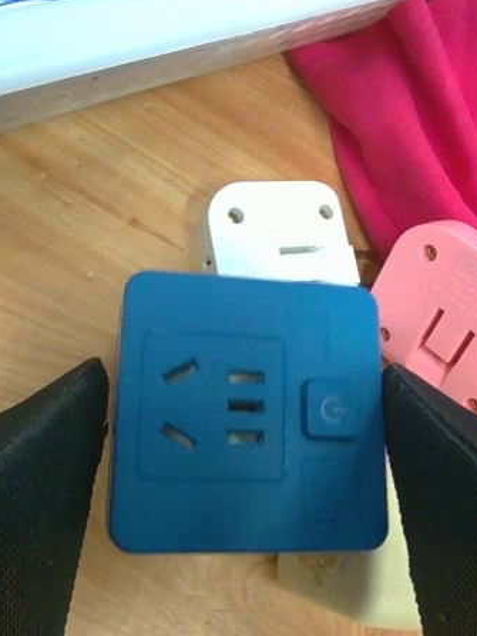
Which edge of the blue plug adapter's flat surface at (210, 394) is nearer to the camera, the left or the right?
The left edge
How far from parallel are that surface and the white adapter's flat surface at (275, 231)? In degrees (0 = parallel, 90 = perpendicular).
8 degrees
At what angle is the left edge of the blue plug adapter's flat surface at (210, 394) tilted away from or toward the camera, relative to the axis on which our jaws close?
14 degrees toward the camera
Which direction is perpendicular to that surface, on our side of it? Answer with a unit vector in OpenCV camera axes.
x=0.22, y=-0.19, z=-0.96
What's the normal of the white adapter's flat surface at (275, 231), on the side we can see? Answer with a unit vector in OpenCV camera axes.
x=0.36, y=-0.21, z=-0.91
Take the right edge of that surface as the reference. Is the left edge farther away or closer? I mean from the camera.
Closer
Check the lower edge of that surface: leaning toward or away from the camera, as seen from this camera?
Toward the camera
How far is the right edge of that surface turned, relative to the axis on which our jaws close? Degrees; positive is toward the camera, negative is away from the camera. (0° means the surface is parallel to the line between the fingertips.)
-22
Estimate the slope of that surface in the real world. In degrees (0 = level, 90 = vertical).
1 degree
